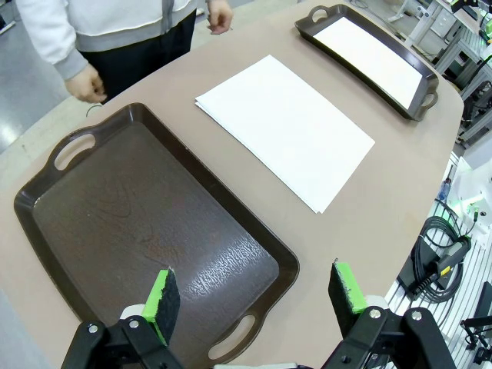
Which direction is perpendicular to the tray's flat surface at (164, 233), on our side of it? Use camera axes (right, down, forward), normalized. x=0.16, y=-0.38, z=-0.91
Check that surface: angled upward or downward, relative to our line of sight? Up
